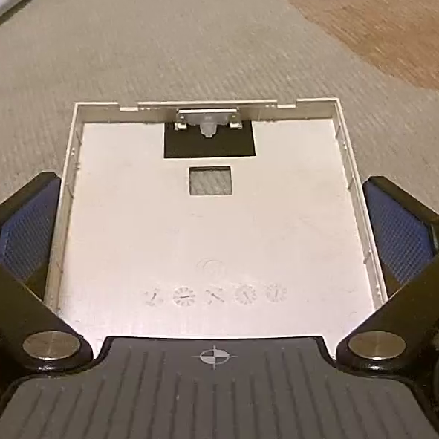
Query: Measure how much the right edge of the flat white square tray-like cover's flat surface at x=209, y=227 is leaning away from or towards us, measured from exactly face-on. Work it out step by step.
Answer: Normal (right, down, forward): (0.01, -0.49, -0.87)
Result: 0 degrees.
